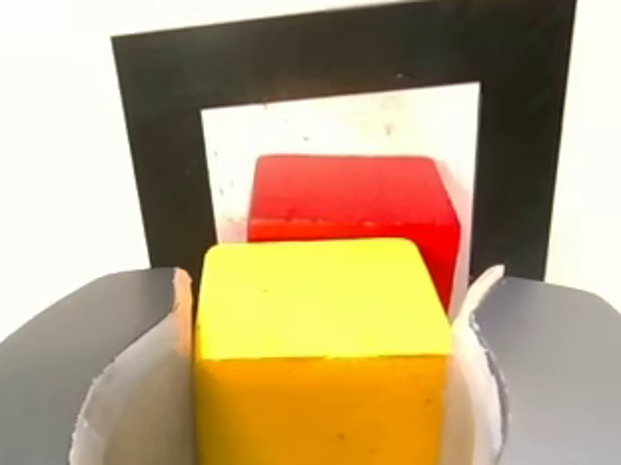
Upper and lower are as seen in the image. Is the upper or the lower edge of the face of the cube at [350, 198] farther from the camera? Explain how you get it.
Normal (right, down, forward): (0.02, -0.92, -0.39)
Result: the upper edge

